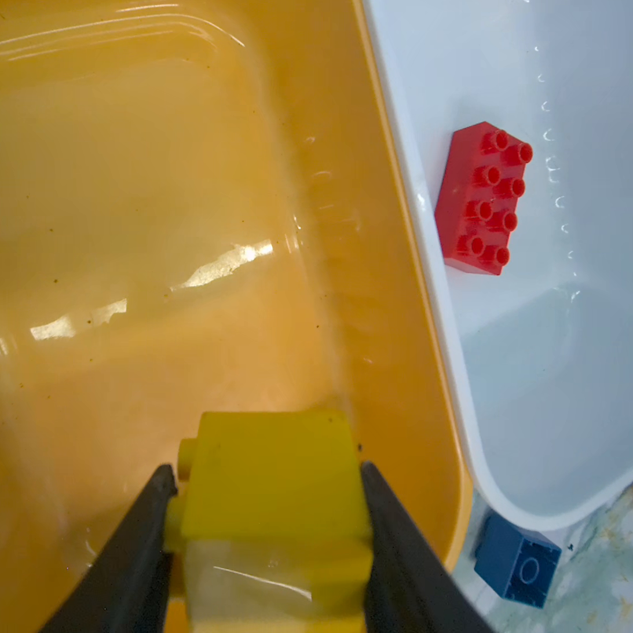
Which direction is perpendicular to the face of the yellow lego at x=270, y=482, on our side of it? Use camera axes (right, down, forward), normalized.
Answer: x=0.10, y=-0.86, z=-0.50
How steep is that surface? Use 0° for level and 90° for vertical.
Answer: 70°.
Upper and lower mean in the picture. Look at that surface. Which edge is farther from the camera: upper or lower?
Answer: Upper.
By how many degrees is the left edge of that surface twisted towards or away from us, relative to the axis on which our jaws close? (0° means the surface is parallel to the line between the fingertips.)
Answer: Towards by 2°.
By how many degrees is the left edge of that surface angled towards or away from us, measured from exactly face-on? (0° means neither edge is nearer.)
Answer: Towards by 4°.
